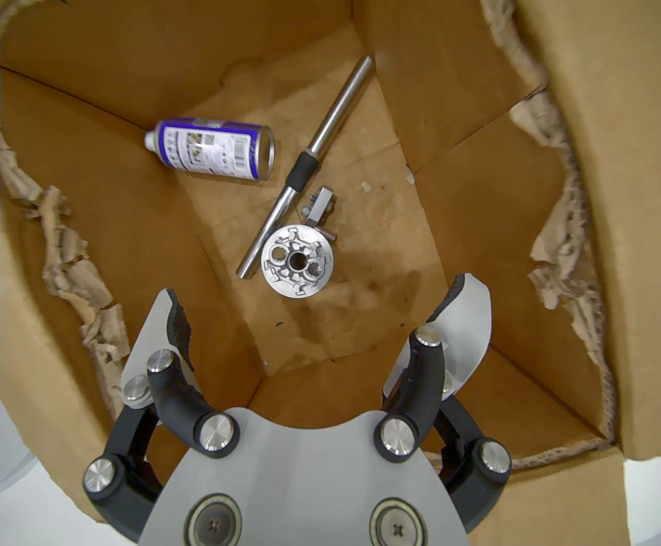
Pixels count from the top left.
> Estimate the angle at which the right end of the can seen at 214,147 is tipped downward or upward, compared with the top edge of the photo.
6° down
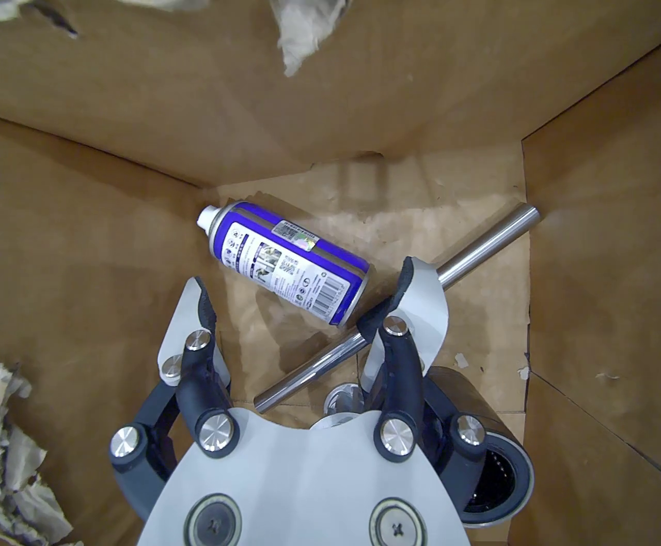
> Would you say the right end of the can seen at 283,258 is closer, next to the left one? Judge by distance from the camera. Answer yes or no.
yes
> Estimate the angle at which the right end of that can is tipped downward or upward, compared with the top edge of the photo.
30° down
